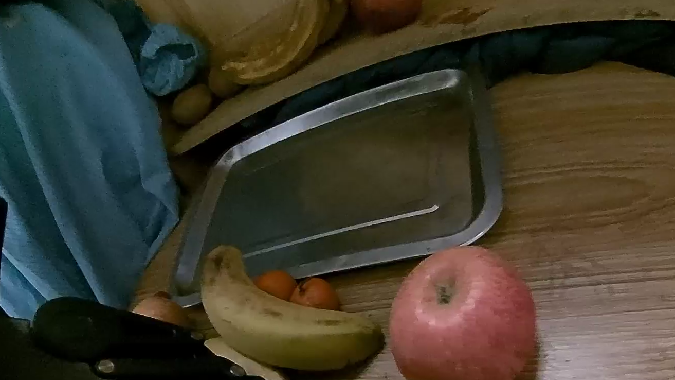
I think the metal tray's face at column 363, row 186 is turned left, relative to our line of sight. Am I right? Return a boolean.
true
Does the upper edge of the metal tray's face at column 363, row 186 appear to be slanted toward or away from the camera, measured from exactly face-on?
away
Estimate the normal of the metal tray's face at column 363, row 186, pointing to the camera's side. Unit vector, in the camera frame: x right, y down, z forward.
[-0.50, -0.63, -0.59]
